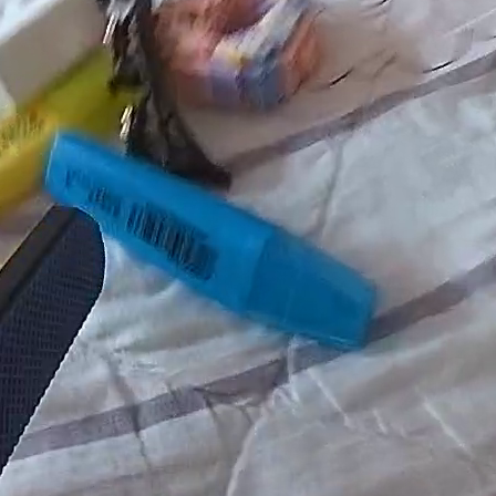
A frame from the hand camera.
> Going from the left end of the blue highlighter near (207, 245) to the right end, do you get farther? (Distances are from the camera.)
Nope.
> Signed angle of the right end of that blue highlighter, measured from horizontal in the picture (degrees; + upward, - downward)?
-29
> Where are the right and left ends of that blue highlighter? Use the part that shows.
(371, 329) and (49, 149)
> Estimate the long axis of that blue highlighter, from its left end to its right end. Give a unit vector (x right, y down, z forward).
(0.83, 0.44, -0.35)
